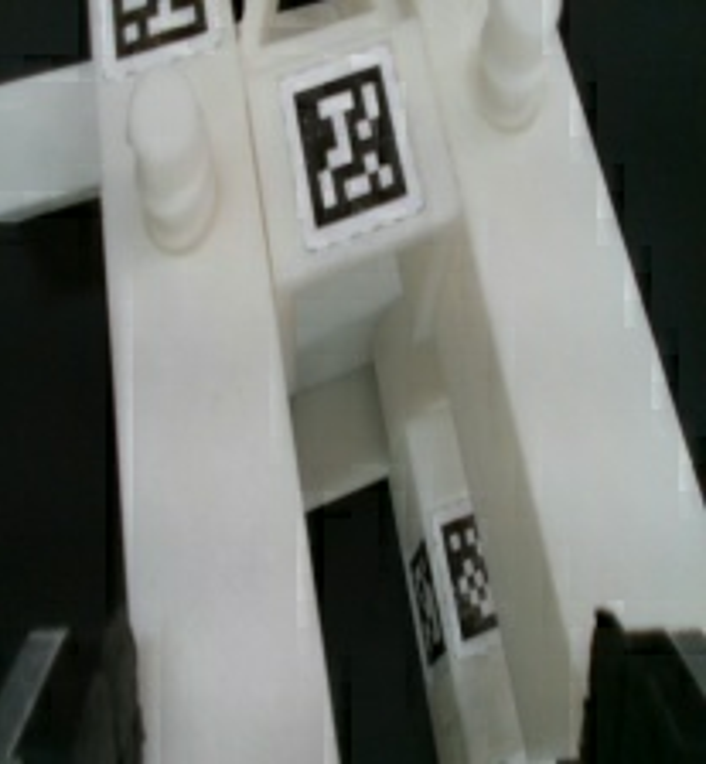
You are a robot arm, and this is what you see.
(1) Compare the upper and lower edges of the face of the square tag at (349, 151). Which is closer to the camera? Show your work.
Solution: Normal (right, down, forward): x=0.07, y=-0.31, z=-0.95
Result: The lower edge
